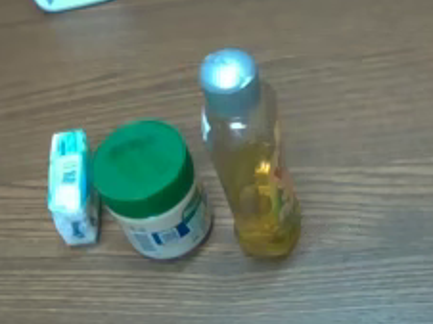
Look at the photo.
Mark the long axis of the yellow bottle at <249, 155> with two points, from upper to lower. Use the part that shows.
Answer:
<218, 51> and <279, 257>
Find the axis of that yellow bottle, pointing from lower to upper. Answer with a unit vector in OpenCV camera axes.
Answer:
x=-0.24, y=-0.67, z=-0.70
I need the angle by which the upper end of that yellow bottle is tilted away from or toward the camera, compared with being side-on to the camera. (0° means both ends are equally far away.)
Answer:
toward by 46 degrees
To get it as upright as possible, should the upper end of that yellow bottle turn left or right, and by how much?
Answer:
turn it right by 1 degree
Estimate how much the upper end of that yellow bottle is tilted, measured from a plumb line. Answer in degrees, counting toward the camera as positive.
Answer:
-7
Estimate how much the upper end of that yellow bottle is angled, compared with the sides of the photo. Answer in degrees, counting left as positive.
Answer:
17
